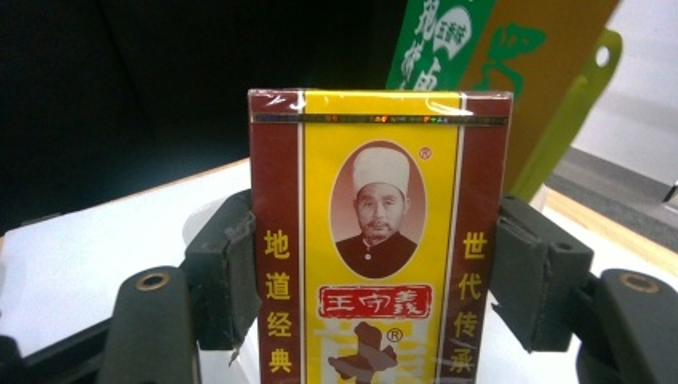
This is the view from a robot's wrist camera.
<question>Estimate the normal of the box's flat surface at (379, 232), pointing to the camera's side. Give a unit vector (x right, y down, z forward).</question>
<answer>[0.01, 0.24, -0.97]</answer>
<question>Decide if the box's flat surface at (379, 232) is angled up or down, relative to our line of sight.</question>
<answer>Down</answer>
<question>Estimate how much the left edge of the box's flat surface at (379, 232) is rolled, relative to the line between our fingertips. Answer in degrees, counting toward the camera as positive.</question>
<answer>0</answer>
